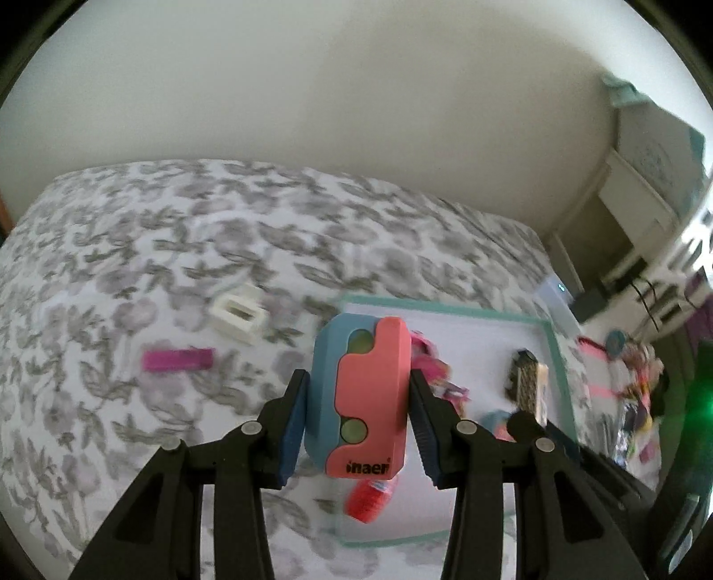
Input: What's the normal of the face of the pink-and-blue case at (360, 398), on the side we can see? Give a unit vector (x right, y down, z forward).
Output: [-0.01, -0.44, -0.90]
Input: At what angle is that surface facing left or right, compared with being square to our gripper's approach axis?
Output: left by 2°
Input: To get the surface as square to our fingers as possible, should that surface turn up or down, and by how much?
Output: turn it down by 38°
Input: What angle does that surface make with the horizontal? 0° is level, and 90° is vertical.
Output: 15°
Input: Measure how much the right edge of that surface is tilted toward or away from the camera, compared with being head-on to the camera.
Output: 0°
